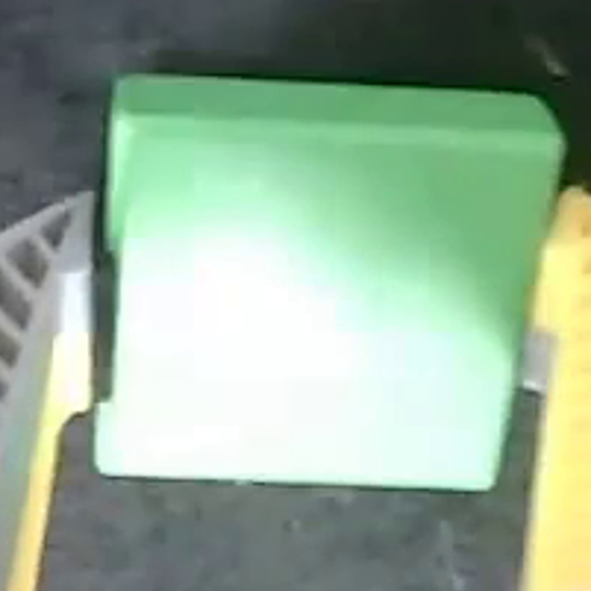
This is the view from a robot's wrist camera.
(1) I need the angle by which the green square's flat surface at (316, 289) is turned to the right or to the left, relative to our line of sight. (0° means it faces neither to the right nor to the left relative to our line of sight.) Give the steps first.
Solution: Normal (right, down, forward): [0.01, 0.53, -0.85]
Result: To the right by 2°.
